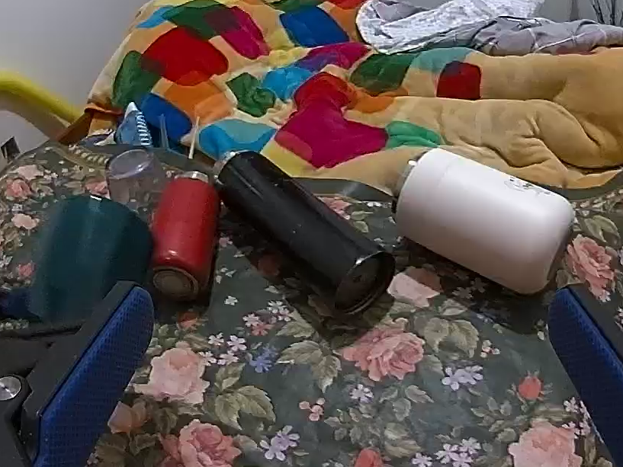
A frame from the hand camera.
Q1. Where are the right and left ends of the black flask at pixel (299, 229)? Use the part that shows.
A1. (379, 298) and (221, 157)

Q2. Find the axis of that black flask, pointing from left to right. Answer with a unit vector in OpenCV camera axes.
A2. (0.59, 0.52, -0.61)

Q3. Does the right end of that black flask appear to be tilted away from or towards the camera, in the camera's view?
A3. towards the camera

